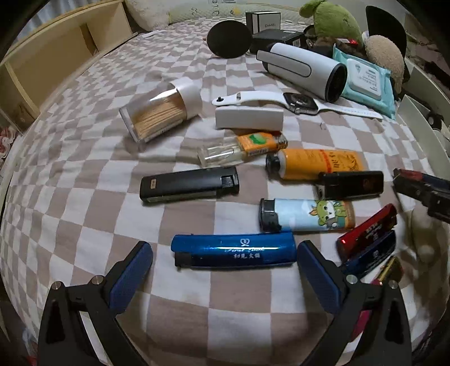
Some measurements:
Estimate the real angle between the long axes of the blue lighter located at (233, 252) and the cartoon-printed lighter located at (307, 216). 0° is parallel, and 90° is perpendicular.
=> 5 deg.
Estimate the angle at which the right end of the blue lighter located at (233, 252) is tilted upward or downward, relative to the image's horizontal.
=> Up by 1 deg.
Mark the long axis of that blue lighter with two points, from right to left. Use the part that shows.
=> (296, 248) and (170, 250)
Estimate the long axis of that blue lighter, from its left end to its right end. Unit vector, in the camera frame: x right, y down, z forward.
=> x=1.00, y=-0.02, z=-0.03
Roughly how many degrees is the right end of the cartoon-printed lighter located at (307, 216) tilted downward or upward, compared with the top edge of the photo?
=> Down by 2 deg.
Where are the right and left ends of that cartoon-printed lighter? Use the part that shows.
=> (355, 216) and (259, 214)
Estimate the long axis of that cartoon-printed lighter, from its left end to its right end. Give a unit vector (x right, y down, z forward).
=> x=1.00, y=0.05, z=-0.08
